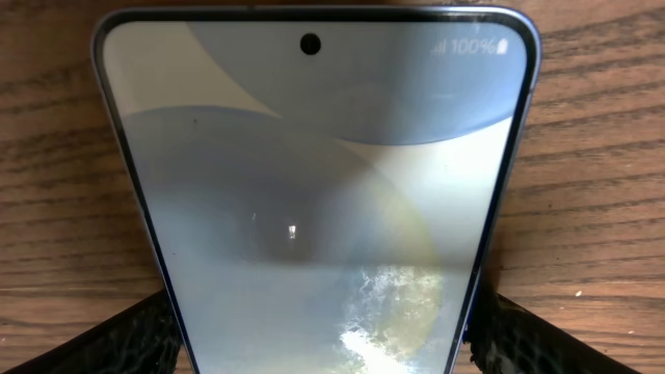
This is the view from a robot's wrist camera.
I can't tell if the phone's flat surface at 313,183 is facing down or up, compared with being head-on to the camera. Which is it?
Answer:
down
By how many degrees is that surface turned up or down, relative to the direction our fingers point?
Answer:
down by 1°
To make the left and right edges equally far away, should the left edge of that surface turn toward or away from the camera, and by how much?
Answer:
turn it toward the camera by 5°
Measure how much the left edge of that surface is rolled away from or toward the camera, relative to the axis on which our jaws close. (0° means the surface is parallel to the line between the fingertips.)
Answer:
away by 1°
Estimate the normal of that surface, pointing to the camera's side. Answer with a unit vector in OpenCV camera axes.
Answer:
[-0.03, 0.45, -0.89]
